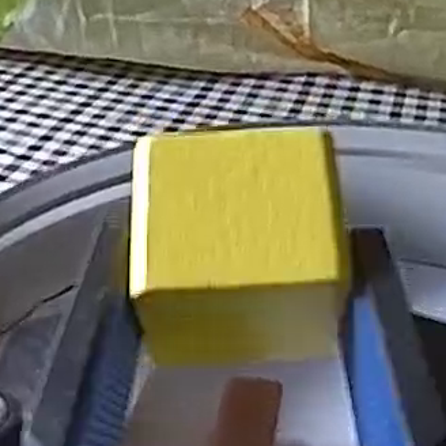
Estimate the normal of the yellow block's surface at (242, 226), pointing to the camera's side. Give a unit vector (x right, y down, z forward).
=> (-0.06, -0.43, -0.90)
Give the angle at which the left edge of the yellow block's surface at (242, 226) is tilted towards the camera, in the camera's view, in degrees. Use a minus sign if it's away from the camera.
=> -2
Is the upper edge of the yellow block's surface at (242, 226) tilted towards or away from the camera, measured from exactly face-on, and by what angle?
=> 25° away
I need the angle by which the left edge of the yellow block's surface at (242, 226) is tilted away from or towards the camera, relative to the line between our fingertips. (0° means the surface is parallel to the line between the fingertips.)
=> 3° away
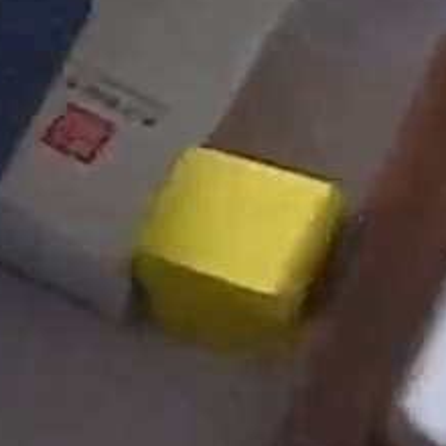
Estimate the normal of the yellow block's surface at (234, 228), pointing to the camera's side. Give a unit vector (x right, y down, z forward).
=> (-0.20, -0.54, -0.82)
